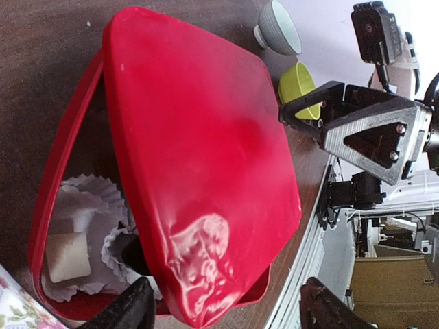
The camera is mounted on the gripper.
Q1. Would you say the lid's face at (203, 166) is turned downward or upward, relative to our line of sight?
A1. Up.

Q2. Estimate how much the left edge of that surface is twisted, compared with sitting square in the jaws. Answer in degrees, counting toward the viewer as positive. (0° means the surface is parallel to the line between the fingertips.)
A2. 51

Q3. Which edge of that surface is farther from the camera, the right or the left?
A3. Right.

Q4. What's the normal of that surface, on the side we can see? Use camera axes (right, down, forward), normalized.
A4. x=0.76, y=-0.18, z=-0.63

